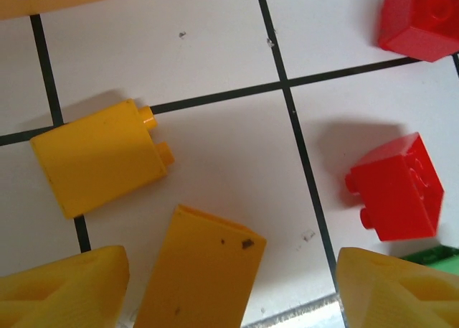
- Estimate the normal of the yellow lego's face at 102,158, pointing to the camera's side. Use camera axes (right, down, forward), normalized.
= [0.17, -0.07, -0.98]
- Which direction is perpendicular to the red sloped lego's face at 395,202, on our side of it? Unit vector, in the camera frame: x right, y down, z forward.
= [-0.66, 0.21, -0.72]
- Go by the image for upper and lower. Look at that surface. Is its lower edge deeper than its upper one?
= yes
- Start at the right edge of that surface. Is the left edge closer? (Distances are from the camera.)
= no
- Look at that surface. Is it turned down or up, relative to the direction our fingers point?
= up
